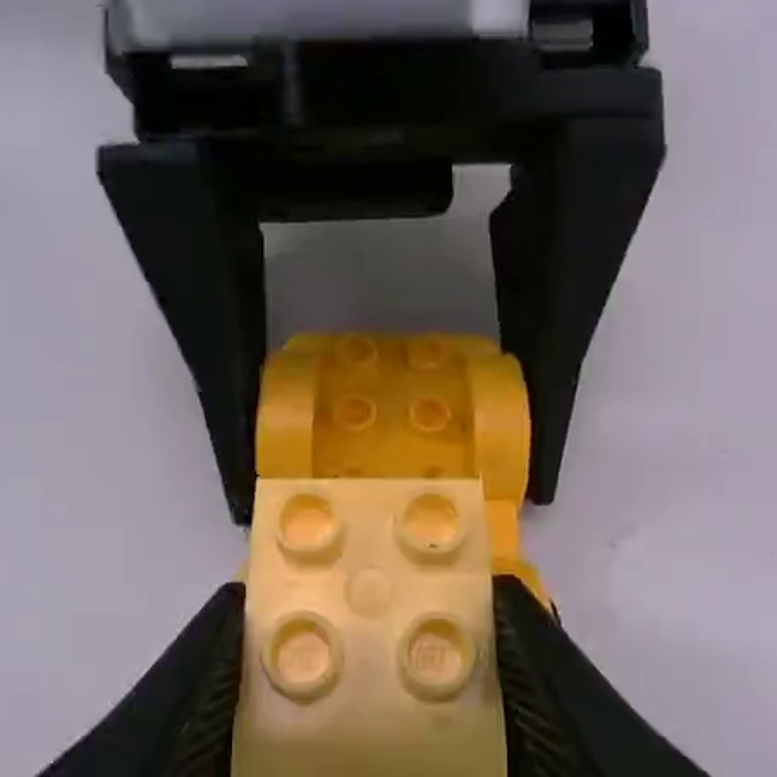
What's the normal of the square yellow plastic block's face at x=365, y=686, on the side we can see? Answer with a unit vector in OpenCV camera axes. x=0.02, y=-0.49, z=-0.87
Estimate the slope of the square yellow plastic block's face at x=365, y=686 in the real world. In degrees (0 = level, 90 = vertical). 2°
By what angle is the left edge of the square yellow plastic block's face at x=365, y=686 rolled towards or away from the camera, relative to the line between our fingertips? towards by 1°
